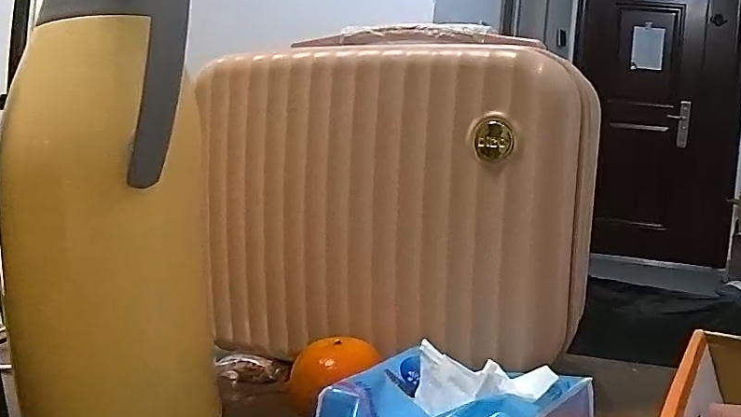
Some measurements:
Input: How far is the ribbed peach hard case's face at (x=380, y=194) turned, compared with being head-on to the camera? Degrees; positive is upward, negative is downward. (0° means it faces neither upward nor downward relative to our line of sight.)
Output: -6
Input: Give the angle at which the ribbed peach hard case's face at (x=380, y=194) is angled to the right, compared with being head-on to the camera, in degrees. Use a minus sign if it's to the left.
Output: -26
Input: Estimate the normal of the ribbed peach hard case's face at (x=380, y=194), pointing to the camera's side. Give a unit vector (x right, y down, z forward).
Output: (-0.45, 0.11, -0.89)
